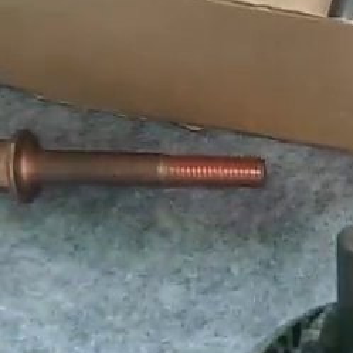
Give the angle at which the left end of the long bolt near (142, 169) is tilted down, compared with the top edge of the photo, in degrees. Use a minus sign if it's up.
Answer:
-2
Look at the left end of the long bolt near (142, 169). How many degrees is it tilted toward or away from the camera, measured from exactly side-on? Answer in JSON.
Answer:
{"direction": "away", "degrees": 14}
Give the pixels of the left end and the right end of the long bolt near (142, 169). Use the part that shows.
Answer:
(0, 166) and (265, 173)
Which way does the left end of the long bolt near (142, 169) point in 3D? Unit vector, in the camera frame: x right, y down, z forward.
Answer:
x=-0.98, y=-0.02, z=0.19
